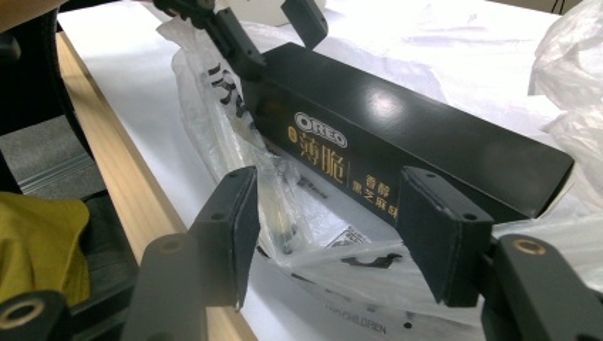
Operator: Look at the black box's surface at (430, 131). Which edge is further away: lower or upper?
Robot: The upper edge
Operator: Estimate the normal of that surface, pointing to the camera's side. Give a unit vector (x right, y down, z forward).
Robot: [-0.09, -0.68, -0.73]
